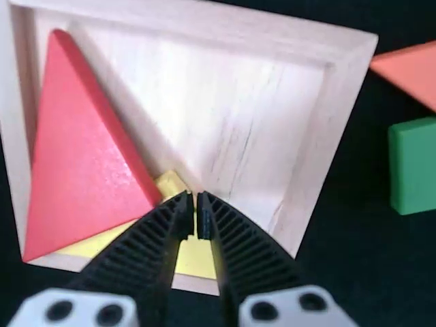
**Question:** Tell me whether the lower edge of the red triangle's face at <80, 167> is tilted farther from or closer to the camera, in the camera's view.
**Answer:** Farther.

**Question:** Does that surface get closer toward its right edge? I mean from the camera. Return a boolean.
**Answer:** True

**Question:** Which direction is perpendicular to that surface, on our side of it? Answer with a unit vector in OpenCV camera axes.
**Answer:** (-0.09, 0.39, -0.92)

